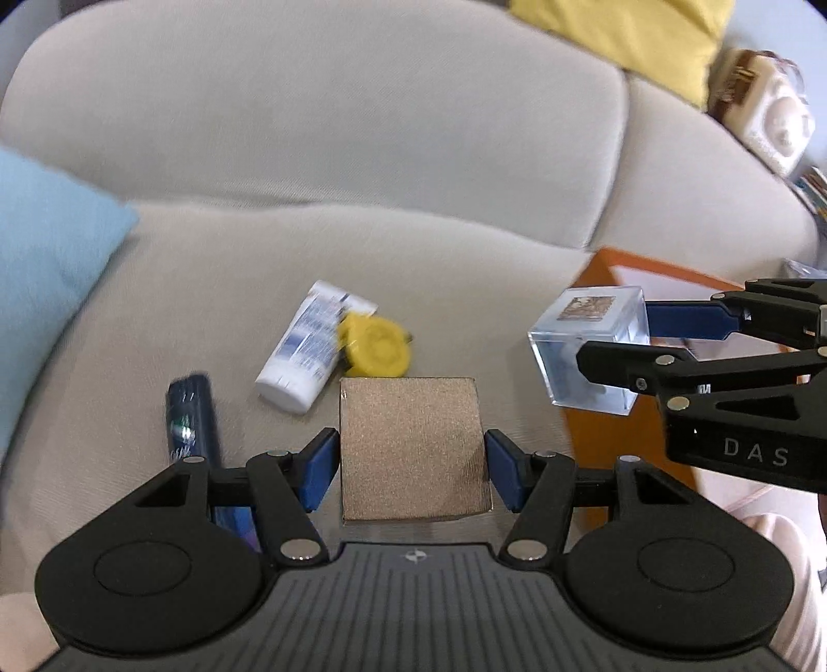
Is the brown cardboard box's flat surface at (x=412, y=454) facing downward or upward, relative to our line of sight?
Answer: upward
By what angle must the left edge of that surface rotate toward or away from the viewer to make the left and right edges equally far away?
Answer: turn it 5 degrees away from the viewer
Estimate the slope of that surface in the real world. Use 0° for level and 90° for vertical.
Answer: 13 degrees
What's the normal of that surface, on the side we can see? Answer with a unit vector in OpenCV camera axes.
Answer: x=0.09, y=-0.44, z=-0.89
